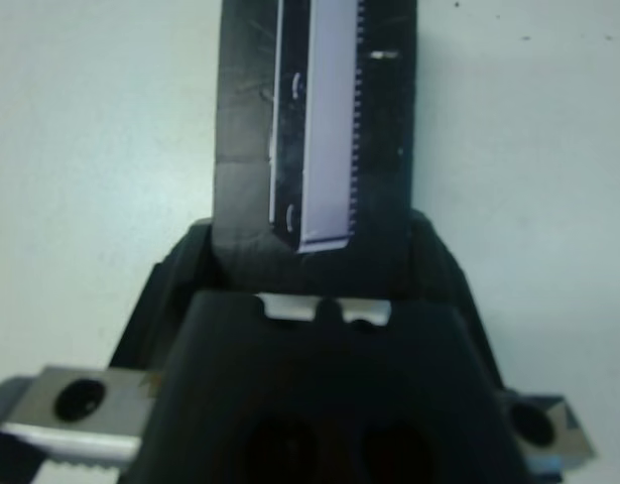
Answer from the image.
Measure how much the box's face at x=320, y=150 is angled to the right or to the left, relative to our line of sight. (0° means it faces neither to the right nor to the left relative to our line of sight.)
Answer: to the left by 3 degrees
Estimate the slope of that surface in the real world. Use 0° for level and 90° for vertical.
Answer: 5 degrees
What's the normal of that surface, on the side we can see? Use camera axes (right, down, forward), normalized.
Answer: (-0.08, 0.00, -1.00)
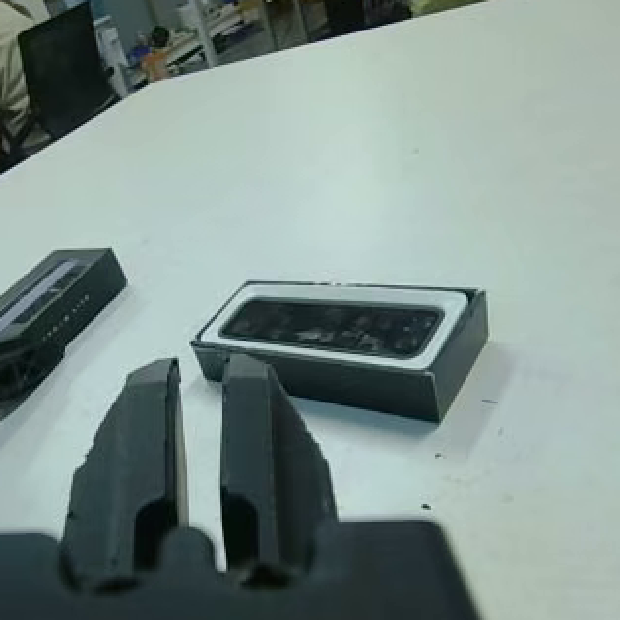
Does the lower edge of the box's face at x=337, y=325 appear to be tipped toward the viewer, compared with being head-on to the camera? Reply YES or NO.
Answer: YES
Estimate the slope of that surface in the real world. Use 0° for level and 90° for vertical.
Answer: 1 degree
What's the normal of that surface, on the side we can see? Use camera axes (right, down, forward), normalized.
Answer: (-0.23, -0.82, -0.52)
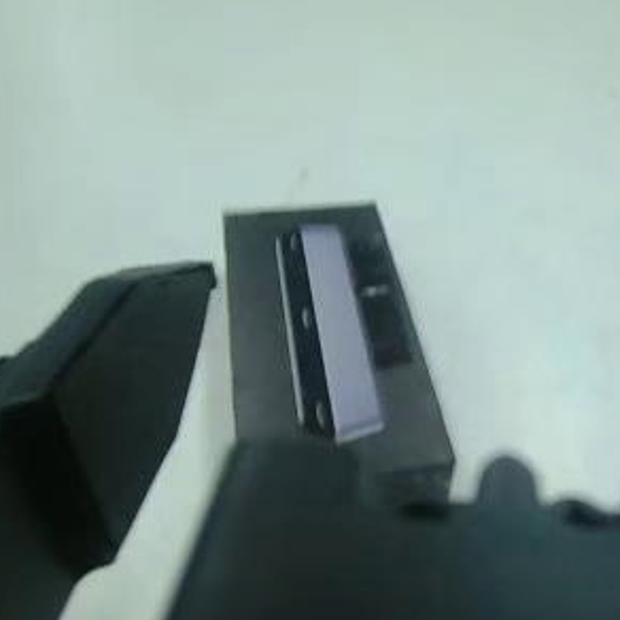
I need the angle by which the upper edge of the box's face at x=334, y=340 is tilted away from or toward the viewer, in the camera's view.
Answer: away from the viewer by 40 degrees
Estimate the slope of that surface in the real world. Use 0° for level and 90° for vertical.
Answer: 2 degrees
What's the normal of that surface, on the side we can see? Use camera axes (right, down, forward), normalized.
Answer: (-0.12, -0.67, -0.73)
